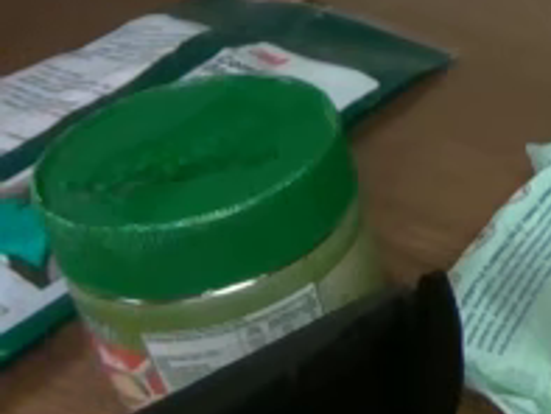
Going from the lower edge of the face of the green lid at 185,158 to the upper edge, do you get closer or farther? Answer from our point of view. Farther
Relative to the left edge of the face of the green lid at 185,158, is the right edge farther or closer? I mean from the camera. Closer
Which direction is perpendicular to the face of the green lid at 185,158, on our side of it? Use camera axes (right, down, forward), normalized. x=-0.23, y=-0.70, z=-0.67
